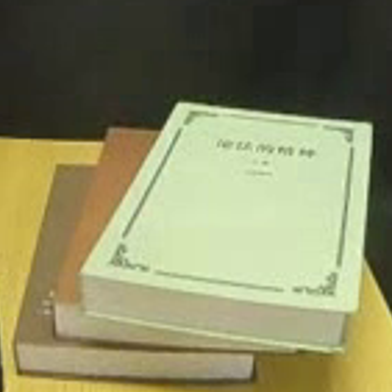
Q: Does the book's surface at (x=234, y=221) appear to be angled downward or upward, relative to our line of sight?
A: up
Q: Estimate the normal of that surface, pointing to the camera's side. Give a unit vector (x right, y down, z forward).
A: x=-0.07, y=-0.76, z=-0.65
